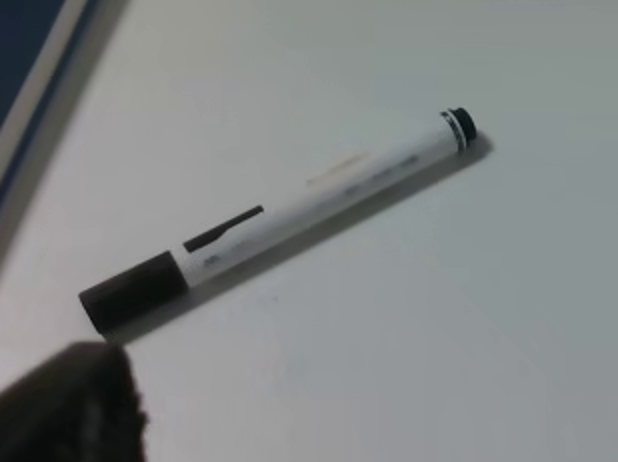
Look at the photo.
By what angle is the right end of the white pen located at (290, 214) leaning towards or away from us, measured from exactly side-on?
Away from us by 6°.
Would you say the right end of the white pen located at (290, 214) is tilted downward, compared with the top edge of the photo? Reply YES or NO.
NO
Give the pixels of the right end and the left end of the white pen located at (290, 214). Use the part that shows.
(474, 124) and (87, 313)
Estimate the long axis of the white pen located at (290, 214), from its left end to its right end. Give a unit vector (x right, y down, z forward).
(0.89, -0.44, 0.10)
